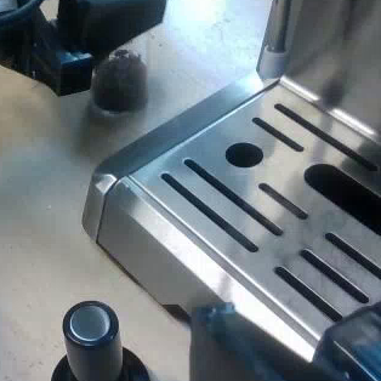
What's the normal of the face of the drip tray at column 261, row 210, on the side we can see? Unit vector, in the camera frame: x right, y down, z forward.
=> (0.03, -0.67, -0.74)
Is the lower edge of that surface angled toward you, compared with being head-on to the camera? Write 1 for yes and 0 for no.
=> 1
